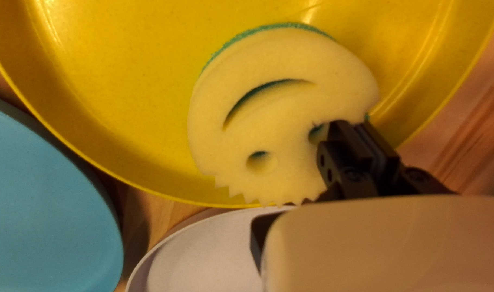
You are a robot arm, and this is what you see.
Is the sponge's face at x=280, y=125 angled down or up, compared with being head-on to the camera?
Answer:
down
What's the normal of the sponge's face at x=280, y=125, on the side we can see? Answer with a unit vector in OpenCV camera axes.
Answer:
[0.04, 0.50, -0.87]
